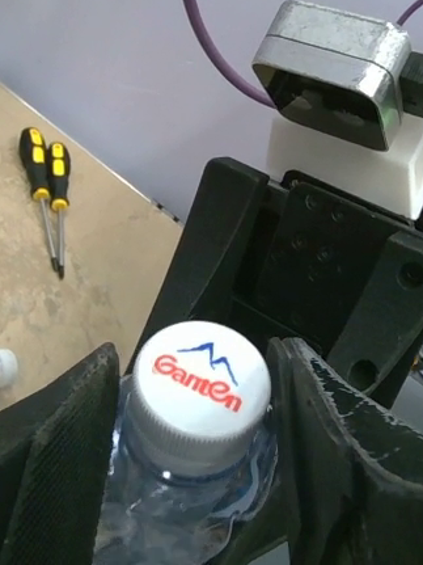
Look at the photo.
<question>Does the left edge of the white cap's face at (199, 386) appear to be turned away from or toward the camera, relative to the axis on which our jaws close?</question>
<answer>Toward the camera.</answer>
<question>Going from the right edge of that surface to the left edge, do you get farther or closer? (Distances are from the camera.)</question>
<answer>Closer.</answer>
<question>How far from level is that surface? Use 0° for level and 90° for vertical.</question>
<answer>29°.</answer>
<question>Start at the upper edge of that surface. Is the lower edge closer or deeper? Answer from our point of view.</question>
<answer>Closer.</answer>
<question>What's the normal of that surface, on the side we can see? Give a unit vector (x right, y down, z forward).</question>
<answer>[0.16, -0.60, -0.78]</answer>
